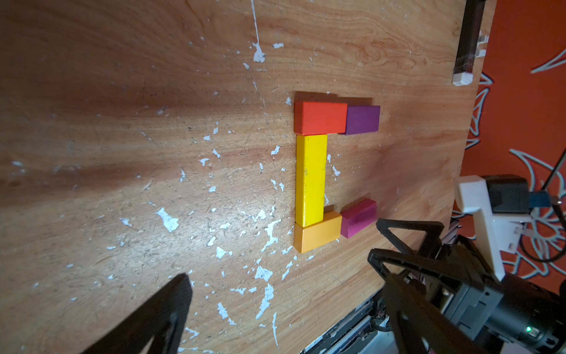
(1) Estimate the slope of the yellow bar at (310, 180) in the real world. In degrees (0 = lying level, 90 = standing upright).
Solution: 1 degree
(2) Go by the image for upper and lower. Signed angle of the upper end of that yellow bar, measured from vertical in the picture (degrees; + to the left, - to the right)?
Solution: -2
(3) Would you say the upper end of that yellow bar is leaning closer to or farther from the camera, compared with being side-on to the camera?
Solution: closer
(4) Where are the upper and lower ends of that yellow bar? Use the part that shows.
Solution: (312, 134) and (308, 227)
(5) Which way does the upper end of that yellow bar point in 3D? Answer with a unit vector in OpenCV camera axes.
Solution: [0.01, -0.97, -0.26]
